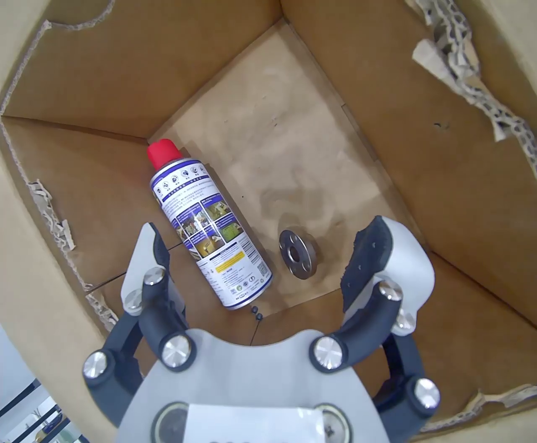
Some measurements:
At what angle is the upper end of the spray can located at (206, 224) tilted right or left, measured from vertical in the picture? 29° left
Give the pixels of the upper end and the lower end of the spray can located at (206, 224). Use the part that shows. (159, 140) and (251, 301)
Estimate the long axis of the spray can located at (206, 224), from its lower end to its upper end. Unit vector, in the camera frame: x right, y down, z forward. (-0.49, -0.87, -0.05)
